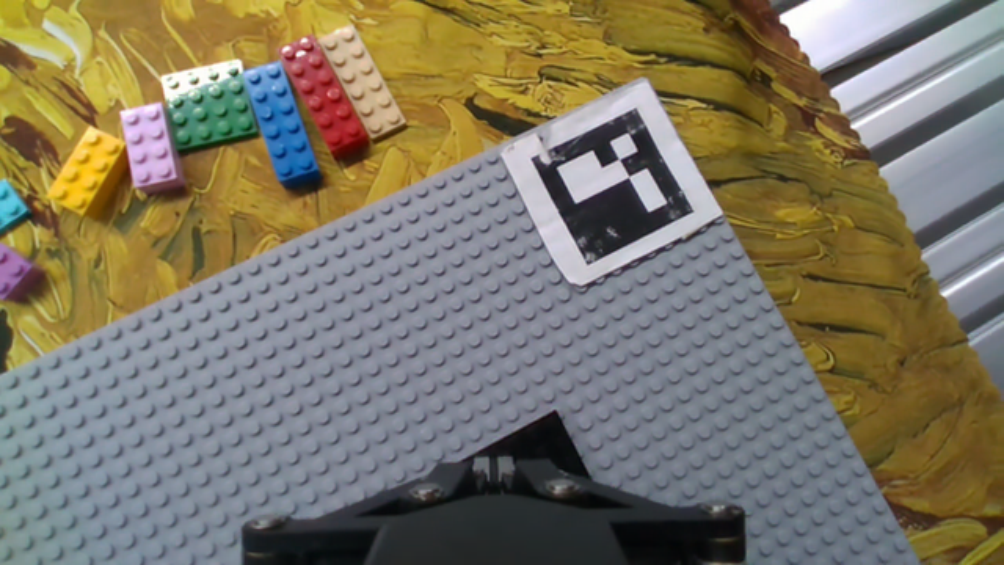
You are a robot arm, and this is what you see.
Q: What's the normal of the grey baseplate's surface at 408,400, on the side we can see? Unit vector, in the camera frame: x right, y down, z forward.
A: x=0.07, y=-0.17, z=-0.98
